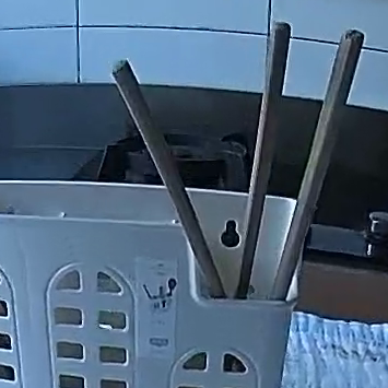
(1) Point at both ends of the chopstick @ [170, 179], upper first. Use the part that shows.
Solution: [117, 62] and [220, 299]
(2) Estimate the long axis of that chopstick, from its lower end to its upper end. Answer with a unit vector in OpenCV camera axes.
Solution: [-0.28, -0.73, -0.62]
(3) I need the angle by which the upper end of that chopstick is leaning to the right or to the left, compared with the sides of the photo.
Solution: Left by 23°.
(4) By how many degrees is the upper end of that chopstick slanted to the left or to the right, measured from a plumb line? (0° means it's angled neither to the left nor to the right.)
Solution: Left by 21°.
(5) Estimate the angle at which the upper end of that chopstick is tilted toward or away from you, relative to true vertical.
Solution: Toward by 26°.
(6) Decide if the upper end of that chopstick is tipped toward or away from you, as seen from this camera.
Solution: Toward.
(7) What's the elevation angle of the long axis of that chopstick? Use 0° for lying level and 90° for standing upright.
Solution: 58°.
